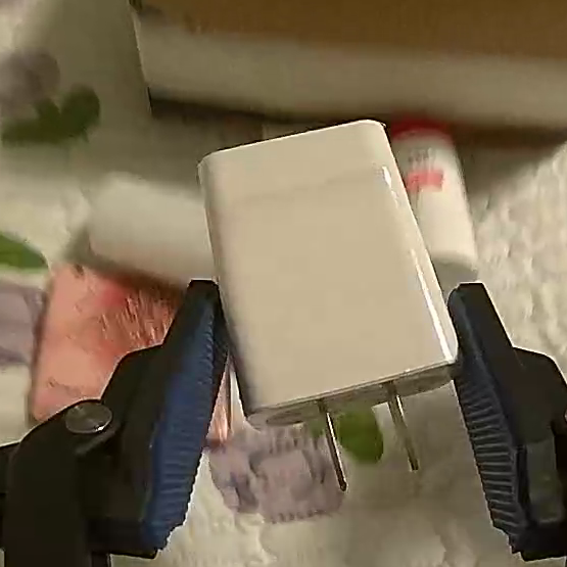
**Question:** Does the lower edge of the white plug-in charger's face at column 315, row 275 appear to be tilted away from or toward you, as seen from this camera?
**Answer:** toward

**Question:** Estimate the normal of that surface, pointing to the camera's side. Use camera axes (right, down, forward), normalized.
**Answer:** [-0.08, -0.34, -0.94]

